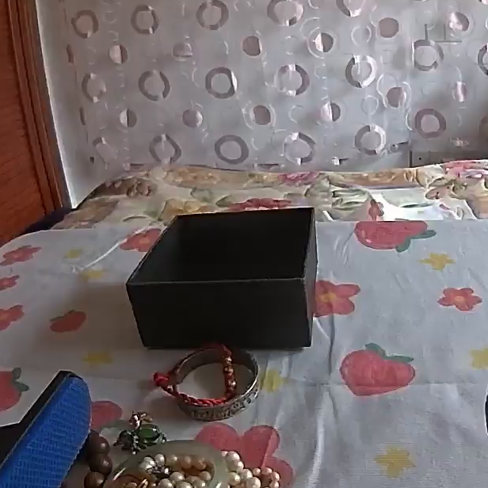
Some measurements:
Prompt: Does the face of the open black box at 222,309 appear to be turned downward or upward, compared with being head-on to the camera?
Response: Down

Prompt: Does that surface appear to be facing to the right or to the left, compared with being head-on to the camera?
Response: Left

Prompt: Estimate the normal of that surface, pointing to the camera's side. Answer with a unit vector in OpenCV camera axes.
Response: [-0.16, 0.42, -0.89]

